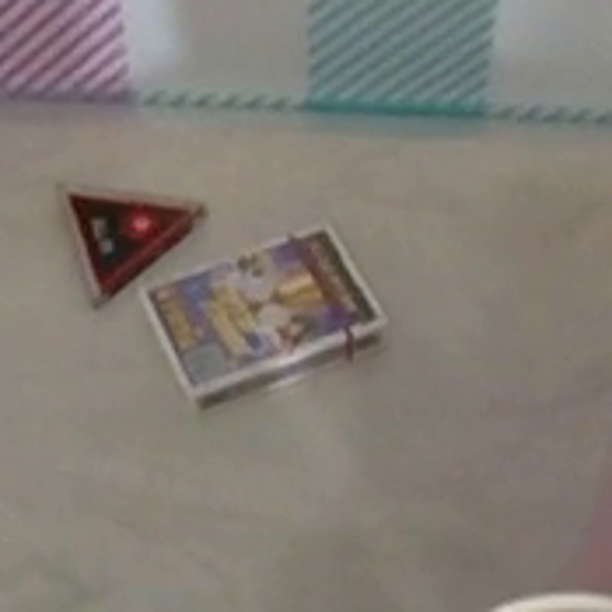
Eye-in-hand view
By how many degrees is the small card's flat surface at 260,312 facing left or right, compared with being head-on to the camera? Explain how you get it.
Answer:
Normal (right, down, forward): x=-0.01, y=-0.59, z=-0.81
Result: 2° left
